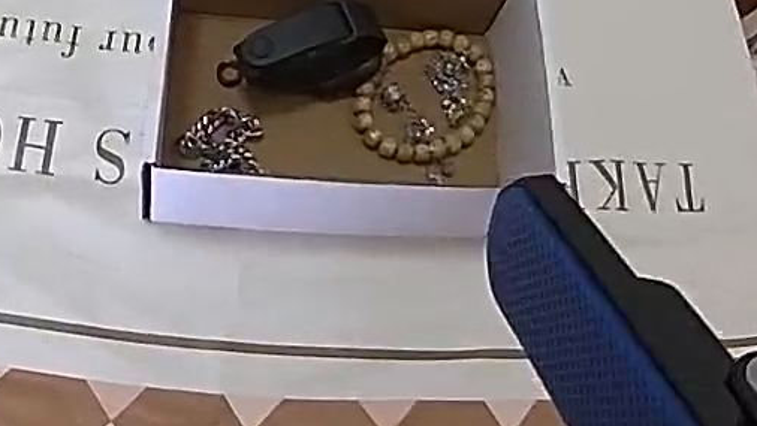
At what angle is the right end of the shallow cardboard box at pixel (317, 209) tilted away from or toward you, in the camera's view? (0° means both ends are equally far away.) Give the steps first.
Ends: right (494, 216); left (140, 194)
Axis, left to right (right, down, forward): x=0.97, y=0.07, z=0.23
Result: 10 degrees away from me
